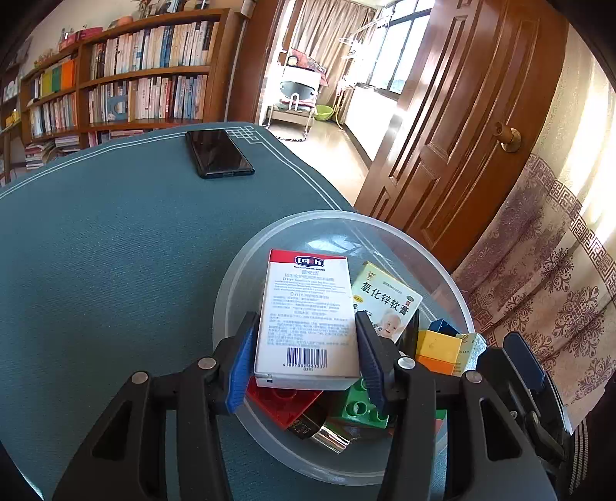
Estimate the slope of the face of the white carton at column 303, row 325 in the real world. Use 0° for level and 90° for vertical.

8 degrees

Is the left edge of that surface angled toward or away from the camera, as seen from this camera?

Toward

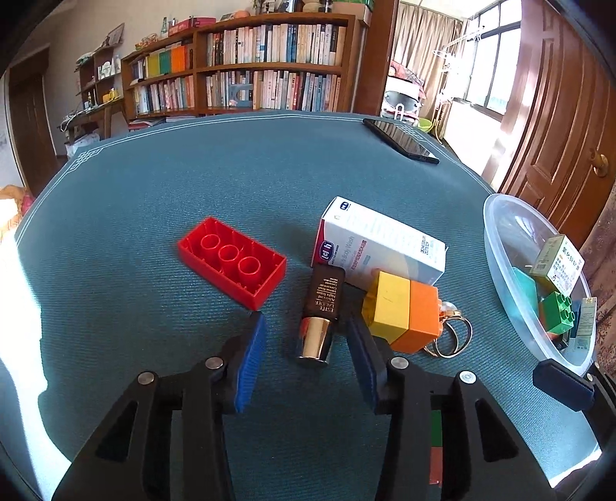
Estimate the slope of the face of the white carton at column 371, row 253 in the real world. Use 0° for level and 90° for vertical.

87 degrees

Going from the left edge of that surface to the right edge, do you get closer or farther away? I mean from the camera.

Closer

